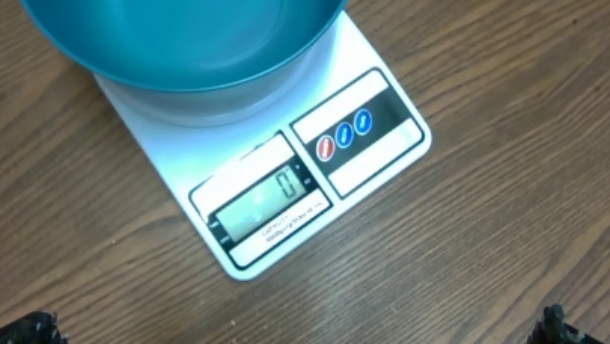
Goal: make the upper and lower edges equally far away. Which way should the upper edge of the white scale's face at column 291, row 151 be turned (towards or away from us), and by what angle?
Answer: Turn it towards us by 8 deg
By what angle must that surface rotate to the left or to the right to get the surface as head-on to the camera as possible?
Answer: Turn it left by 6 deg
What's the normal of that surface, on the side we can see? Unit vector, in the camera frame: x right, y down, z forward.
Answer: [0.13, -0.09, -0.99]
